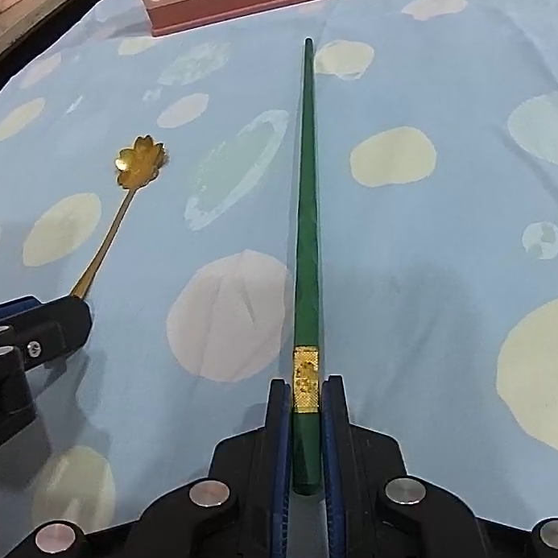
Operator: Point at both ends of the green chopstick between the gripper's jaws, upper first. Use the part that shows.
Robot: column 309, row 39 and column 305, row 494
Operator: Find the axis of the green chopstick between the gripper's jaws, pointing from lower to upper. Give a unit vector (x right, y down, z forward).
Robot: x=0.04, y=-0.76, z=0.65
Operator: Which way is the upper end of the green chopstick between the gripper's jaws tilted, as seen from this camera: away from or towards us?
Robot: away
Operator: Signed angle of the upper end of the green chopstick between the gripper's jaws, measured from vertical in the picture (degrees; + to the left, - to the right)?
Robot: 0
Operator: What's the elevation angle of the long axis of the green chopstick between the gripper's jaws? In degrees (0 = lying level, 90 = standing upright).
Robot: 3°
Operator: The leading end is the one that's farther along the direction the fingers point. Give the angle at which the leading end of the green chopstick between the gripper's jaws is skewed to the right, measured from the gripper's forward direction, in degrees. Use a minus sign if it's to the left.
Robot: 0
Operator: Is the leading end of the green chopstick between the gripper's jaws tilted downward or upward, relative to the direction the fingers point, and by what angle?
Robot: up by 34°
